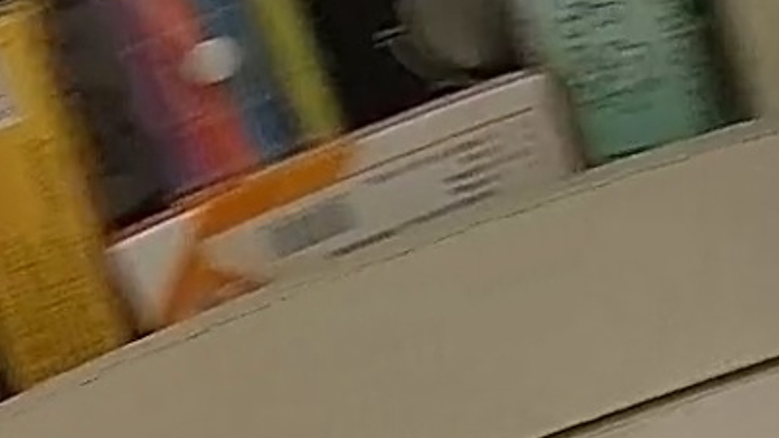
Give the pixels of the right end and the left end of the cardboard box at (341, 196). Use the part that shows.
(568, 118) and (119, 285)
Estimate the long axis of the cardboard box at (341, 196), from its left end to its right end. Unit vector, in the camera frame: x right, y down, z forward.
[0.93, -0.34, 0.10]
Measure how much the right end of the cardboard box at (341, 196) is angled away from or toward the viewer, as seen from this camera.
away from the viewer by 4°
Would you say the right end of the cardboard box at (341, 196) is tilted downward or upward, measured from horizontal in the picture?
upward
